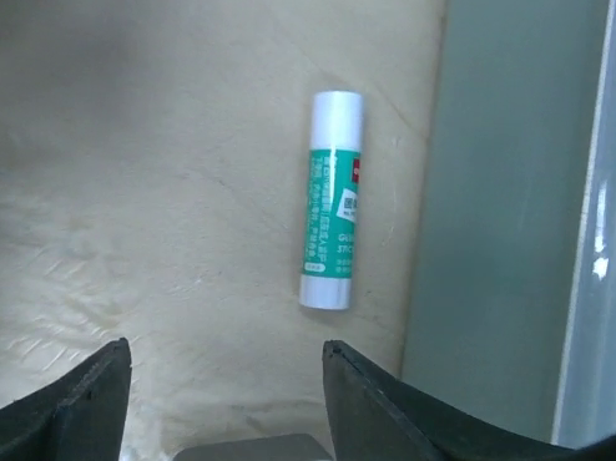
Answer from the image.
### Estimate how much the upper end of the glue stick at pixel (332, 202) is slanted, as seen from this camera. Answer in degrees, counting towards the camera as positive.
-3

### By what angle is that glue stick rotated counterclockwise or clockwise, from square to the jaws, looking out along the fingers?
6° clockwise

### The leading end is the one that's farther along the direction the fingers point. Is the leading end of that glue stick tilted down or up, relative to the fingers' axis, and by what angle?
46° up

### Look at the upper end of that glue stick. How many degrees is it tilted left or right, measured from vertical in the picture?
5° right

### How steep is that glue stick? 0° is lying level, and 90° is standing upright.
0°

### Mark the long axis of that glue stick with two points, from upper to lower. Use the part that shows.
(341, 92) and (323, 309)

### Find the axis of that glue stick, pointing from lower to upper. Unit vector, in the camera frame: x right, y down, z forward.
x=0.08, y=-1.00, z=0.00

